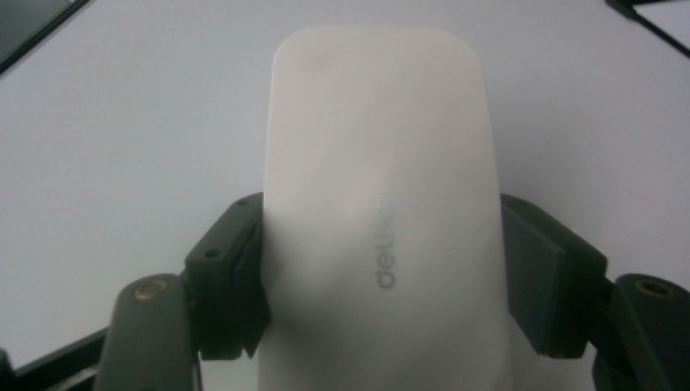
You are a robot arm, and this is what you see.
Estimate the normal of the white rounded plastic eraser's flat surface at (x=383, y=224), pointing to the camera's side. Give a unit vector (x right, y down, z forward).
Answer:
x=0.02, y=-0.25, z=-0.97
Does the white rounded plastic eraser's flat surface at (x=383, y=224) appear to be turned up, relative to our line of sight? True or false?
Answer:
True
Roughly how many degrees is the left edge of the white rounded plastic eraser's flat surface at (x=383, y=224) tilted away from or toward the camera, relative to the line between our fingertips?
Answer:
Toward the camera by 1 degree
